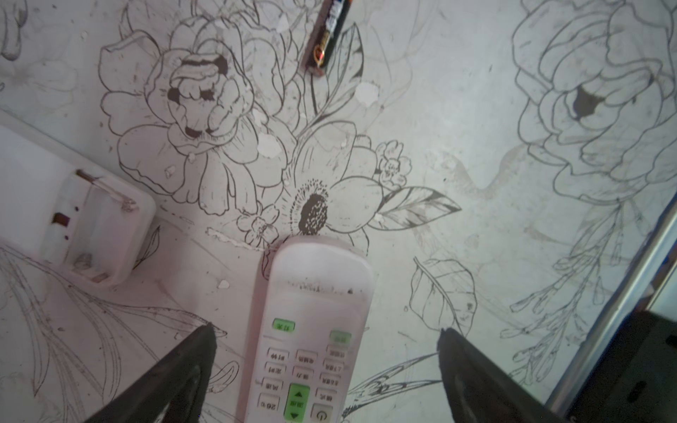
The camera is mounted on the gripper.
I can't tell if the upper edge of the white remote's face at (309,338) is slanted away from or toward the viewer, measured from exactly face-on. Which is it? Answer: Toward.
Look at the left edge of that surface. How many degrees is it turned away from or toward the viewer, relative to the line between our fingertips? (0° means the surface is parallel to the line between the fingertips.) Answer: 0 degrees.
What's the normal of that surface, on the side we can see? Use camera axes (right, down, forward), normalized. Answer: [0.07, 0.19, -0.98]
